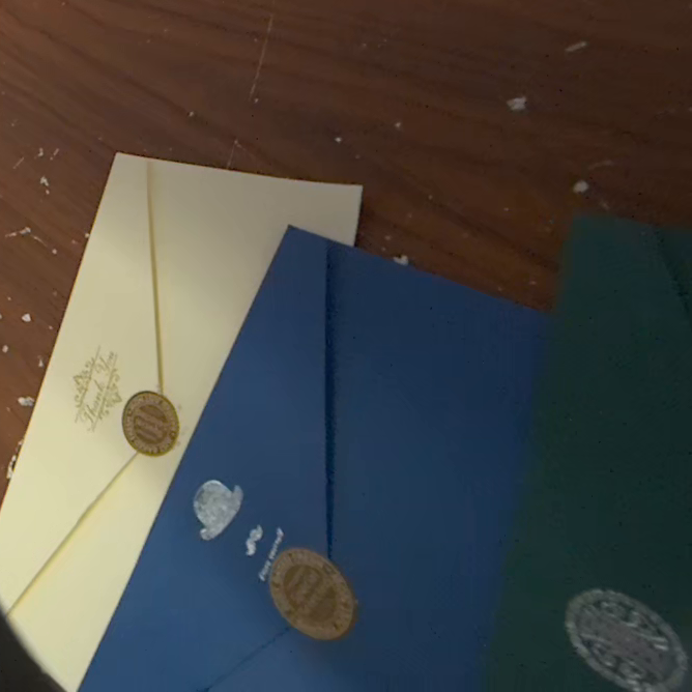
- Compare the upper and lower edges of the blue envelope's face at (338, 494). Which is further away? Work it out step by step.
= Normal (right, down, forward): x=-0.37, y=-0.32, z=-0.88
Result: The upper edge
